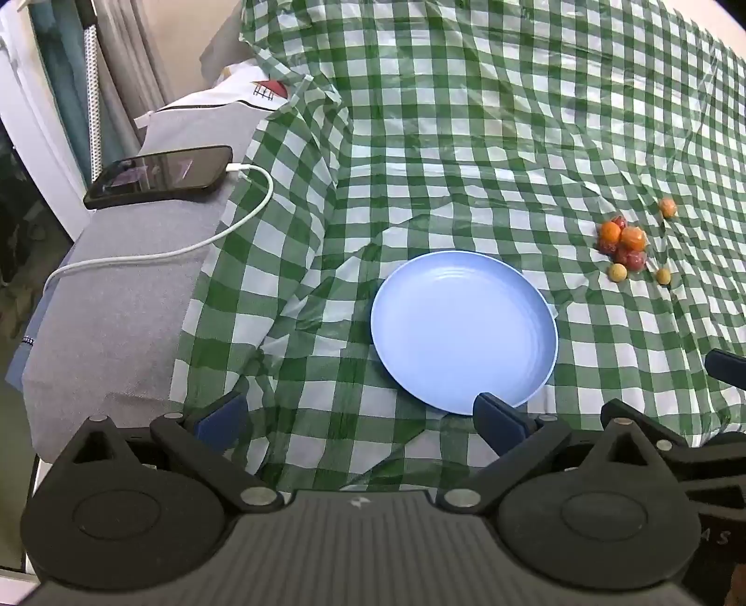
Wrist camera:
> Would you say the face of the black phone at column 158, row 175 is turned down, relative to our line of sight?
Nope.
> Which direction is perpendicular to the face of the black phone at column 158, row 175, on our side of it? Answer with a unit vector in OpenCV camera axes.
[0.11, -0.57, -0.82]
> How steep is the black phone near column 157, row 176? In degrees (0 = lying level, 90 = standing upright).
7°.
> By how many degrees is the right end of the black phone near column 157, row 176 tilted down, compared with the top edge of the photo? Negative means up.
-10
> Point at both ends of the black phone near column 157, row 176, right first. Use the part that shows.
column 233, row 165 and column 82, row 193
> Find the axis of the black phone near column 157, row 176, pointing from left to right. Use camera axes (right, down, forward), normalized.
[0.98, -0.06, 0.17]
